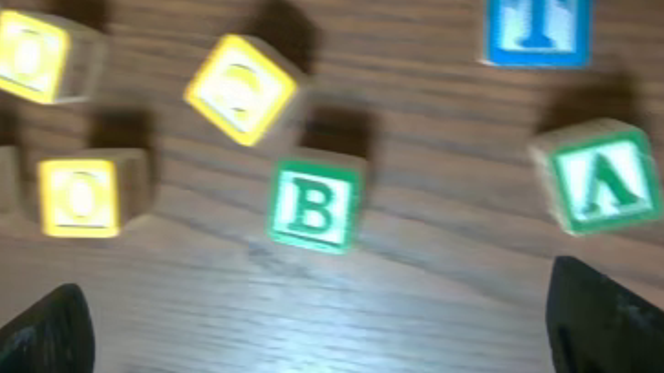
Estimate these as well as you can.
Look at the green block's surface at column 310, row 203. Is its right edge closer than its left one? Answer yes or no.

Yes

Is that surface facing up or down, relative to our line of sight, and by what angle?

Down by 14 deg

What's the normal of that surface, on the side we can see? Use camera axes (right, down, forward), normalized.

x=-0.15, y=0.21, z=-0.97

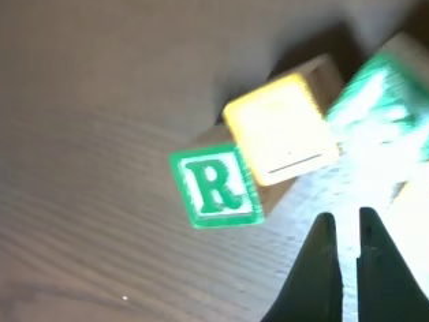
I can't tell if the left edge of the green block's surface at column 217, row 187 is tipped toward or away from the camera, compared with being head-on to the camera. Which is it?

Away from the camera

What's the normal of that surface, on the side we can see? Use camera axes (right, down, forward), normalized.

x=-0.52, y=0.37, z=-0.77

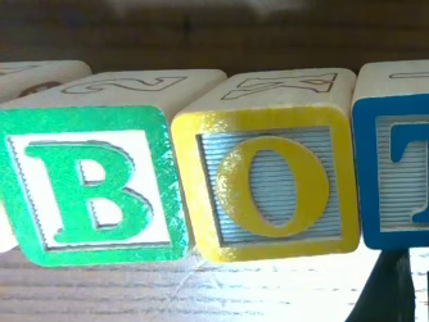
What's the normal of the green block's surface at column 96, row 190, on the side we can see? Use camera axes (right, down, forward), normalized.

x=-0.34, y=0.38, z=-0.86

